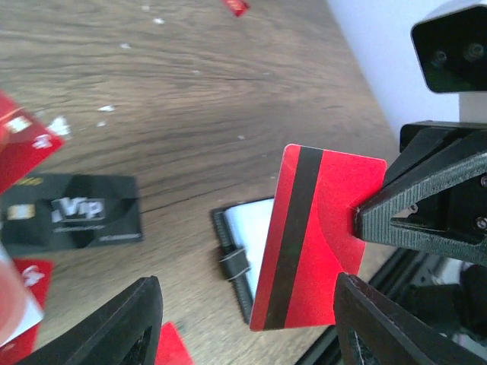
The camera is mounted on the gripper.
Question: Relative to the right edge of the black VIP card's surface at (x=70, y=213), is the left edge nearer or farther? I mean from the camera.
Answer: Nearer.

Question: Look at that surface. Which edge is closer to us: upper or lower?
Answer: Lower.

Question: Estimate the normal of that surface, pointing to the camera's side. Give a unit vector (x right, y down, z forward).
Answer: x=0.60, y=-0.35, z=-0.71

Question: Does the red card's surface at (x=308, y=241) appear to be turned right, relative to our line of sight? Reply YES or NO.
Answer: YES

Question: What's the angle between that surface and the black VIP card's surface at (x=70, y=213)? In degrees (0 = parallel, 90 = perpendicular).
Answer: 39°.

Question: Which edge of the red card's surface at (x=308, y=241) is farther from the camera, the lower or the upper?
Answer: Lower.

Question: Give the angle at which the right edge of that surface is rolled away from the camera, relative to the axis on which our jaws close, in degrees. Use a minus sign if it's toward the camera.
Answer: 13

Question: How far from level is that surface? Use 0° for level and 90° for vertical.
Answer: 39°.

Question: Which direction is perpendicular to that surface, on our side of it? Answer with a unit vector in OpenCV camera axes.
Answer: x=0.21, y=0.13, z=-0.97

